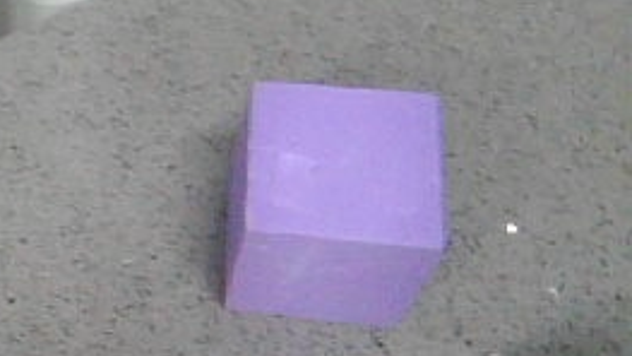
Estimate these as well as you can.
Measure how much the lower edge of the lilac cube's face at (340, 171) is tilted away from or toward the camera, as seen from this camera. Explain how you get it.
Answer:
Normal (right, down, forward): [0.19, -0.52, -0.83]
Result: 32° toward.
